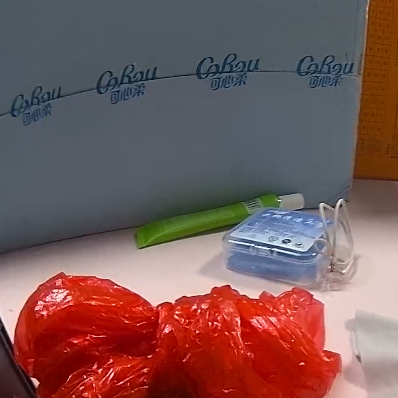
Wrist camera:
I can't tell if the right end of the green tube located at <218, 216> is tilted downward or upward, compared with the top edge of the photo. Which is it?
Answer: Up.
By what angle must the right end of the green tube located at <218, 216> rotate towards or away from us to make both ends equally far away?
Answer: Turn it 10 degrees towards us.
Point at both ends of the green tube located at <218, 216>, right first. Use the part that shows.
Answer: <302, 195> and <136, 242>
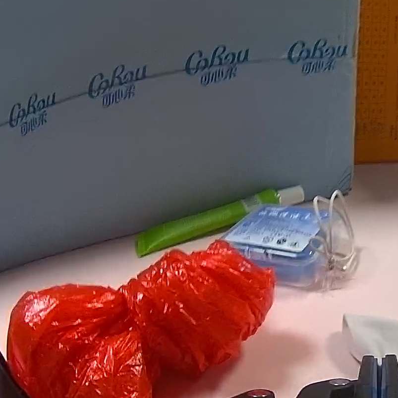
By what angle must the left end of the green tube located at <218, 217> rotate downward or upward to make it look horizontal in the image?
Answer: Turn it 20 degrees up.
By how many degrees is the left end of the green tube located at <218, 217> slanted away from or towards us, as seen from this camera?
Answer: 6 degrees towards.
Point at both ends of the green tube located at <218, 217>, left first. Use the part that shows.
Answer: <135, 250> and <302, 188>
